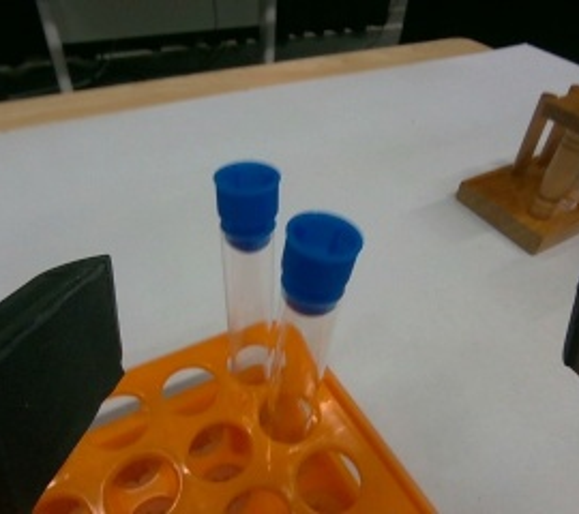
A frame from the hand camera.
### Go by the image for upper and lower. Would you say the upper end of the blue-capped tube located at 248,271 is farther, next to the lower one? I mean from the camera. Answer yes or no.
No.

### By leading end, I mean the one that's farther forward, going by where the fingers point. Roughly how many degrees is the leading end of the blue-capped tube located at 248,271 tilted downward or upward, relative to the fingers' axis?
Down by 67 degrees.

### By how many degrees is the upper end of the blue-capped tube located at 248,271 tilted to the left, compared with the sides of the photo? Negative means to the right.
1

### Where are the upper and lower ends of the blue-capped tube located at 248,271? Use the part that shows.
247,161 and 250,382

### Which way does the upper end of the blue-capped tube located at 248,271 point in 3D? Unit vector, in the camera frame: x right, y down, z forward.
x=0.04, y=-0.76, z=-0.64

